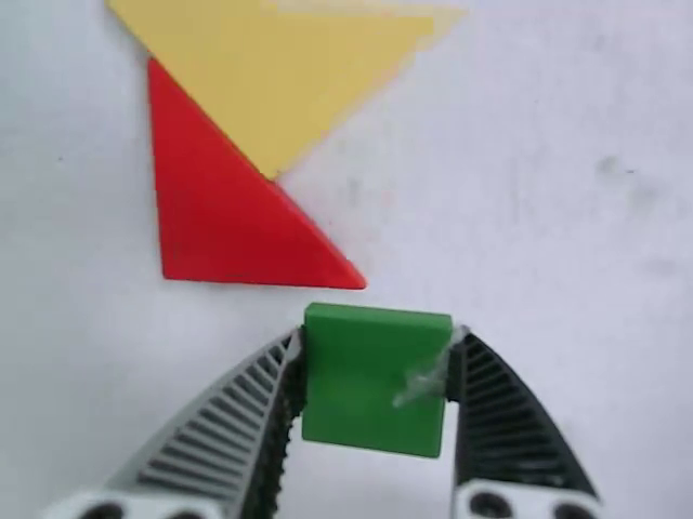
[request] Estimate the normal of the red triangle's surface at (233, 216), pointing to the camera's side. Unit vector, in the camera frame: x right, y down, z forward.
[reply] (-0.01, 0.46, -0.89)
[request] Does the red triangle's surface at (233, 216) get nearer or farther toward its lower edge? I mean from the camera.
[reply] farther
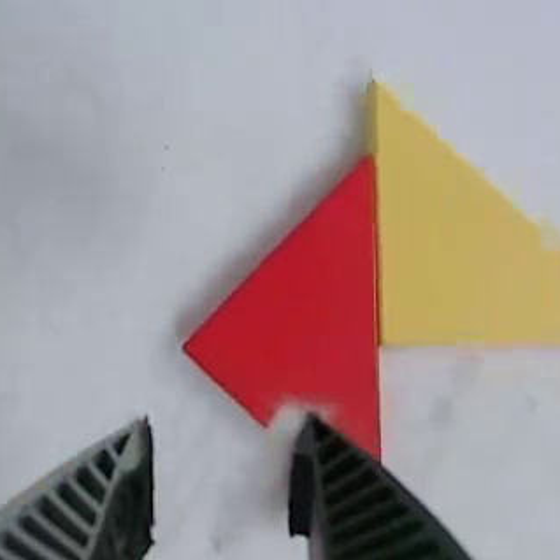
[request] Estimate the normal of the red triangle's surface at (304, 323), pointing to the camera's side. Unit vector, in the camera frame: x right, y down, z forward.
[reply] (0.08, 0.05, -1.00)
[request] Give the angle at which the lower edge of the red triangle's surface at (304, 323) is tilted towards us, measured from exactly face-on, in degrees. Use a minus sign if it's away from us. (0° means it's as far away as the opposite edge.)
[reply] -6
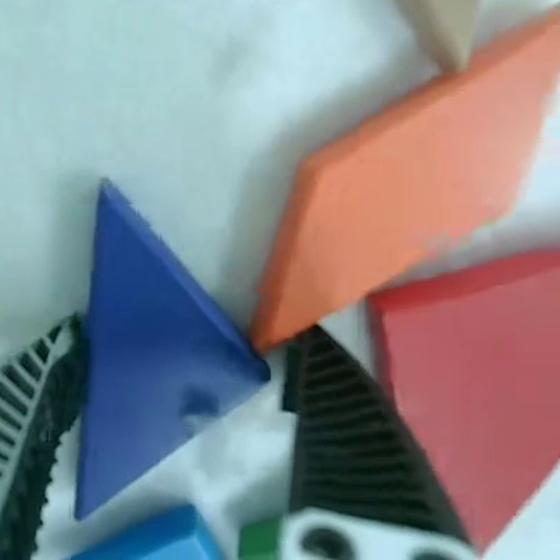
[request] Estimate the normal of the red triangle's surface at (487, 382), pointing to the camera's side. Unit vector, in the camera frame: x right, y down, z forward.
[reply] (0.27, 0.43, -0.86)
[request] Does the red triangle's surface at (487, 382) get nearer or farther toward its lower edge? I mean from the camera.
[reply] farther
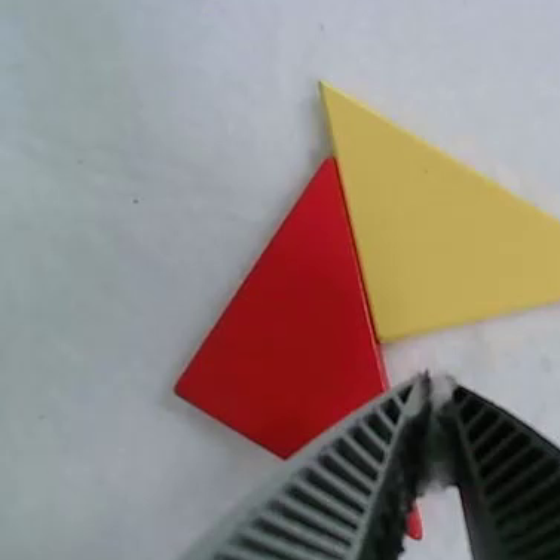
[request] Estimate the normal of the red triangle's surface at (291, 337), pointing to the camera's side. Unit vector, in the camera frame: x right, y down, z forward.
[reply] (-0.27, -0.03, -0.96)
